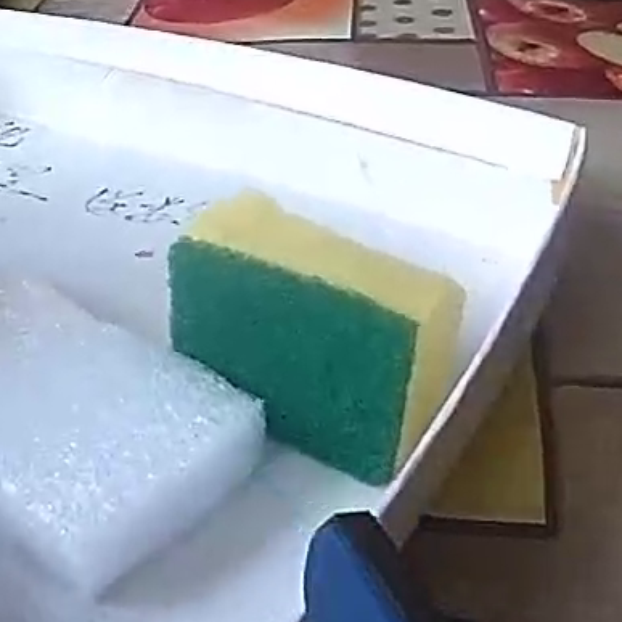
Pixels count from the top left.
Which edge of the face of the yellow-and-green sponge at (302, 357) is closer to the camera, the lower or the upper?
The upper edge.
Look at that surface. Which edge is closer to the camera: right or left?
The right edge.
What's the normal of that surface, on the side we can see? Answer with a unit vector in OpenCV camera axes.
(-0.50, 0.38, -0.77)
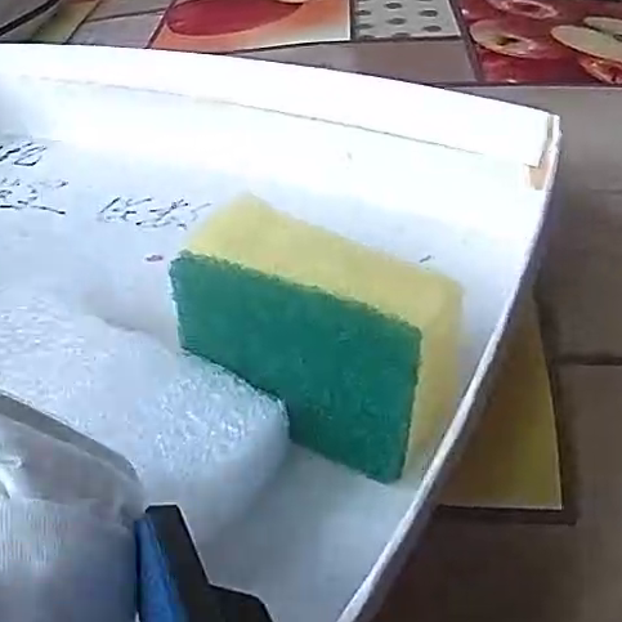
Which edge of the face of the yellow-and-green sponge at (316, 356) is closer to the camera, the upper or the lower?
The upper edge.
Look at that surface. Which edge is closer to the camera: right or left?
The right edge.
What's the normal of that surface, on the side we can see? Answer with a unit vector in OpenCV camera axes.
(-0.47, 0.44, -0.77)
